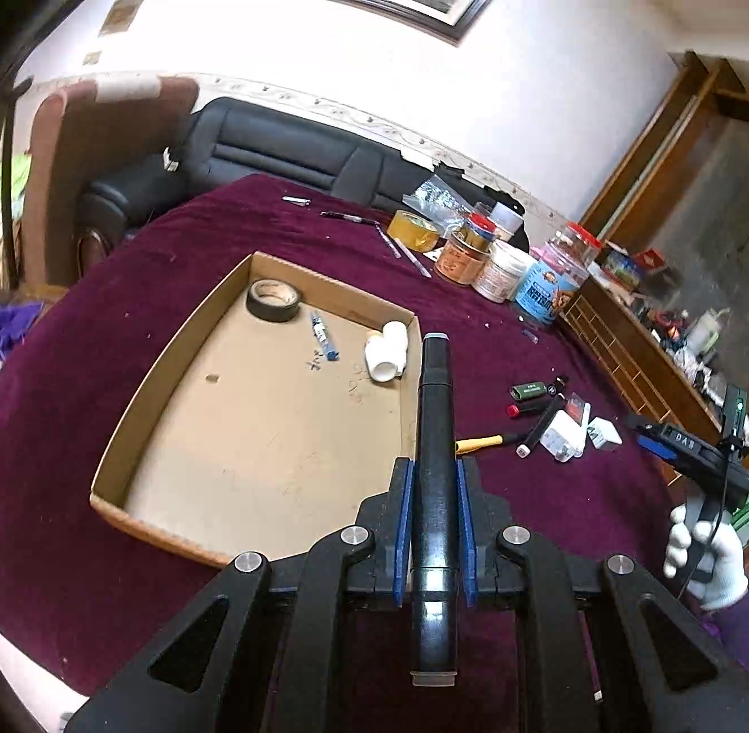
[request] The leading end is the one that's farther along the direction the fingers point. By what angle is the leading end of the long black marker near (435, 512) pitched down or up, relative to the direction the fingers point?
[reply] 28 degrees up
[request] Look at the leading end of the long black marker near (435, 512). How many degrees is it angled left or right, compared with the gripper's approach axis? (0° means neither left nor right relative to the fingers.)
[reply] 1 degree right
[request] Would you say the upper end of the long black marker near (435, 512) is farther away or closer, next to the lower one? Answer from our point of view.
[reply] farther away
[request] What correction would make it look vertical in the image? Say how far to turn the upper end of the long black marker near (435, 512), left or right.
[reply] 0 degrees
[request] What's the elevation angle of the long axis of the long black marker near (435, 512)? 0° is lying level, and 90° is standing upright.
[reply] 3 degrees
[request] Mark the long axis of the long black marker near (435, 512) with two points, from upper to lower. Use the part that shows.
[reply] (436, 332) and (434, 687)
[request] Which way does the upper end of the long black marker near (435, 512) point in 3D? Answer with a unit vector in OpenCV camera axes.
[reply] x=0.13, y=-0.65, z=0.74
